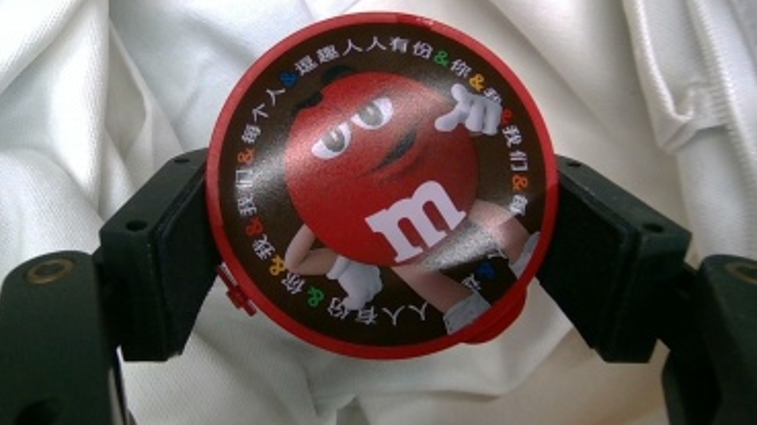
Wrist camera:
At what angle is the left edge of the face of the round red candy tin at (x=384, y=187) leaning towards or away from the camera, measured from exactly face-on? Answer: 5° towards
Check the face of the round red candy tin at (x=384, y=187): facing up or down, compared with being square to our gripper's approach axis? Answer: Up
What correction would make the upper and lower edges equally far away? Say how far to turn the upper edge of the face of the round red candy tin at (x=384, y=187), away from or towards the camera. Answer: Turn it 3° towards the camera
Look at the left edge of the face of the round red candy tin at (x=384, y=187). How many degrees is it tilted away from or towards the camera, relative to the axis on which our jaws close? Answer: 0°
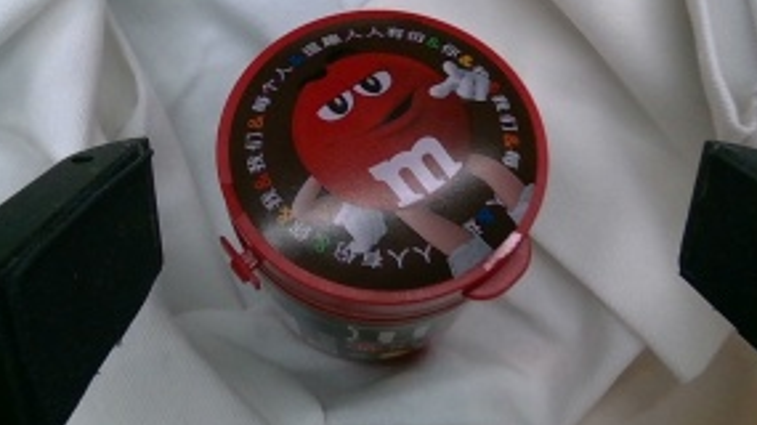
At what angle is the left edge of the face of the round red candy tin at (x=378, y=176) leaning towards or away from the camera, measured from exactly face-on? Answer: 2° towards
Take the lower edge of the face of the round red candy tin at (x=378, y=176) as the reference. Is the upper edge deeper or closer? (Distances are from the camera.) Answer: Deeper
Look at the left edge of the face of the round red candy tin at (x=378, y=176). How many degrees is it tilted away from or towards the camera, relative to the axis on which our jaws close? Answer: 2° towards
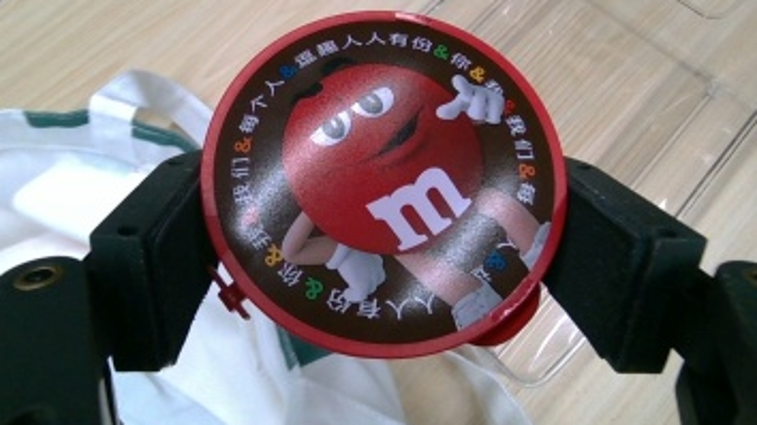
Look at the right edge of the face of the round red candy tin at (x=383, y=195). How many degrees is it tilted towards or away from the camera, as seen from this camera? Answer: 6° away
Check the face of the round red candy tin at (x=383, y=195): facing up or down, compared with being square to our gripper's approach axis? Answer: Up
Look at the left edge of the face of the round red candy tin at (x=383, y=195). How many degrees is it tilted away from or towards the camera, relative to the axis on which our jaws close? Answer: 1° towards
